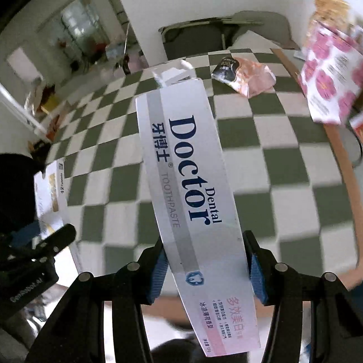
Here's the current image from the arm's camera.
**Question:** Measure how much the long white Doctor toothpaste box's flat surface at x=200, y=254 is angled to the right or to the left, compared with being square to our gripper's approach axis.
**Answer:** left by 1 deg

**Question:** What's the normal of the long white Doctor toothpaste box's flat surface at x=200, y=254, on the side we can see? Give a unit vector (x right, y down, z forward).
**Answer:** (-0.15, -0.02, -0.99)

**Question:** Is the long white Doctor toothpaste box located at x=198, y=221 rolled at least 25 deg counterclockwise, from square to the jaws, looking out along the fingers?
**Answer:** nope

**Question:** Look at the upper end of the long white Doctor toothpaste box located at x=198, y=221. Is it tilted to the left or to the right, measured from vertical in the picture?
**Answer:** left

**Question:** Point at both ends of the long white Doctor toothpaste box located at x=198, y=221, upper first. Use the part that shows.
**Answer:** x=167, y=84 and x=236, y=355

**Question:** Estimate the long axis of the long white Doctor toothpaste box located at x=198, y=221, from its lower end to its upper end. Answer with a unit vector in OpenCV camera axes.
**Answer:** (-0.23, -0.97, 0.04)

